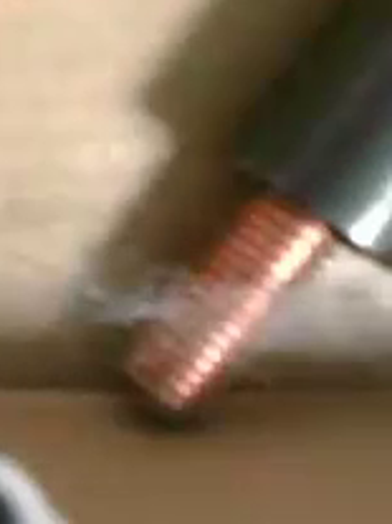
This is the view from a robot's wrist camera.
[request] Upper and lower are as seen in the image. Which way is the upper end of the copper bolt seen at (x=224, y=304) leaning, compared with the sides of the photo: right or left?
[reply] Right
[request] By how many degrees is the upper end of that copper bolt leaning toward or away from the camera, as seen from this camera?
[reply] 6 deg toward the camera
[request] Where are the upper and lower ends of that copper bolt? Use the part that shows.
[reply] (x=301, y=206) and (x=147, y=401)
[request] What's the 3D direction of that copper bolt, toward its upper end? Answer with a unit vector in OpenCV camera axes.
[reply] [0.60, -0.79, -0.09]
